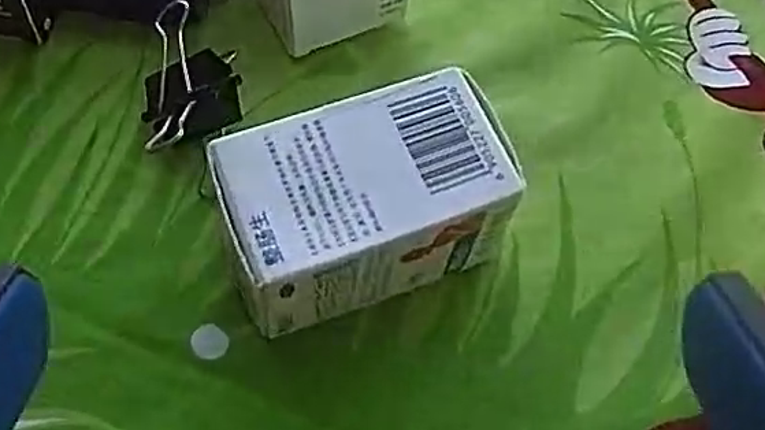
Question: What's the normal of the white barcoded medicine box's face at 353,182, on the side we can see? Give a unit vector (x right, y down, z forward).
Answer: (0.07, -0.42, -0.90)

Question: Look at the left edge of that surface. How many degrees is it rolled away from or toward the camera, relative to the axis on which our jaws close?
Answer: 3° toward the camera

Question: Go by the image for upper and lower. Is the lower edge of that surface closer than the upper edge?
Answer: yes

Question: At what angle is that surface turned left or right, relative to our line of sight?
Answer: 3° right

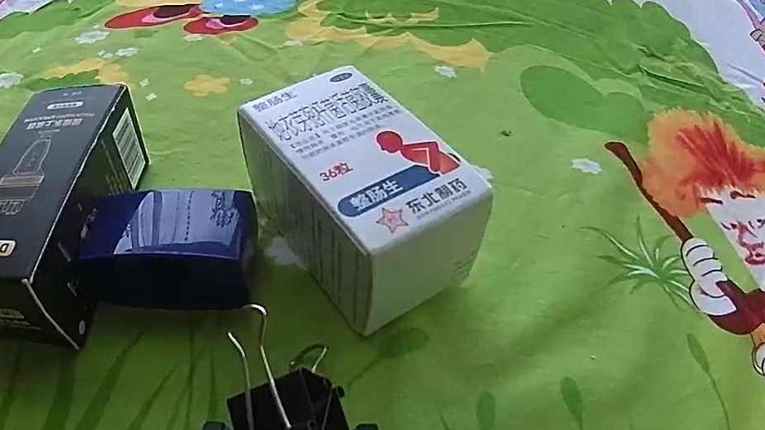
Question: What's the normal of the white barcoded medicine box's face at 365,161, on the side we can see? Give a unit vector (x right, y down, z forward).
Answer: (0.07, -0.65, -0.76)

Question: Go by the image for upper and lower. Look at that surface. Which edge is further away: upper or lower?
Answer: the upper edge

